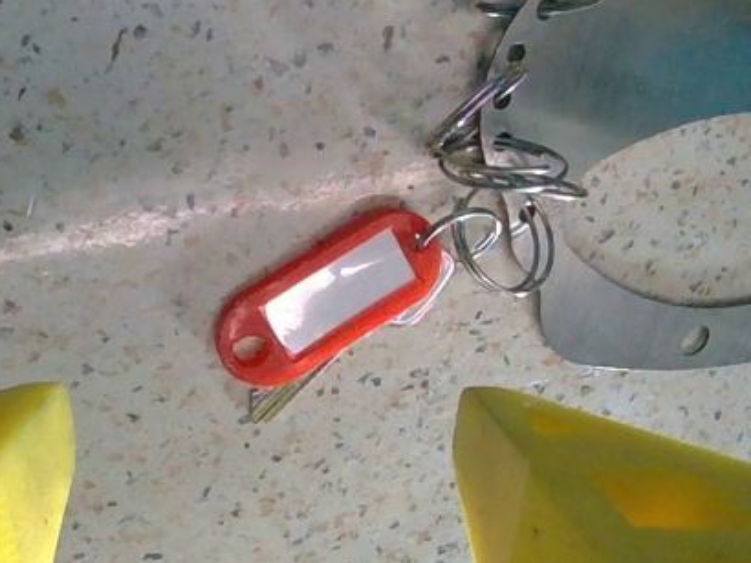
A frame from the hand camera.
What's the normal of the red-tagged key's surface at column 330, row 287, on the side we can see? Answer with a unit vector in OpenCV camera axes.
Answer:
[0.38, 0.46, -0.80]
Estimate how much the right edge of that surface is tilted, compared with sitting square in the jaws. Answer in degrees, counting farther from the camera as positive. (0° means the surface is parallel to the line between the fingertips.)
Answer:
15
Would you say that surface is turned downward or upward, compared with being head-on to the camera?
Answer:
downward
